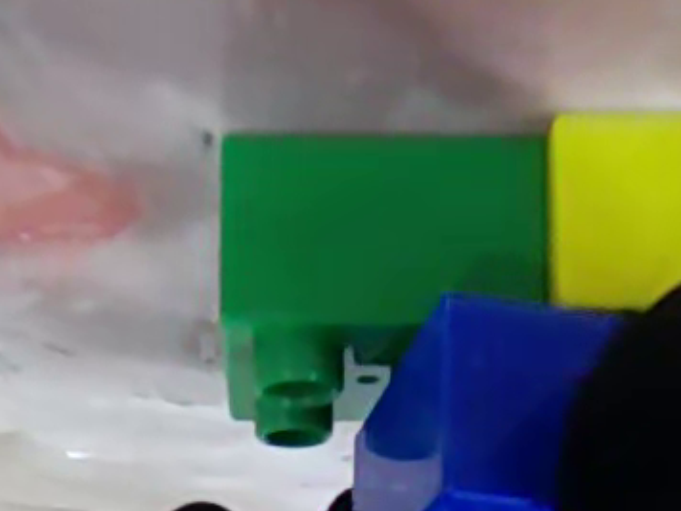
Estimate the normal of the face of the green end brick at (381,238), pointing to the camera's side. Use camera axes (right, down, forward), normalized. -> (0.05, -0.24, -0.97)
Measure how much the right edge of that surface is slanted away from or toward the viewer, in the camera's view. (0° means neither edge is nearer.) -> 5 deg away from the viewer
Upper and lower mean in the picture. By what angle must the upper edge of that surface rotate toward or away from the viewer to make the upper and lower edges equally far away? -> turn it 15 deg toward the viewer
